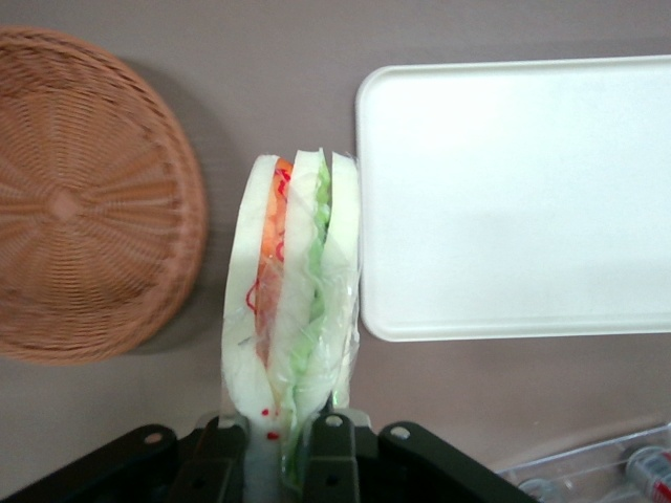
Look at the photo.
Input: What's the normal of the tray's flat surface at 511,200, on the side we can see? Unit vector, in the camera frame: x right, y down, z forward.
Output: (-0.02, 0.18, -0.98)
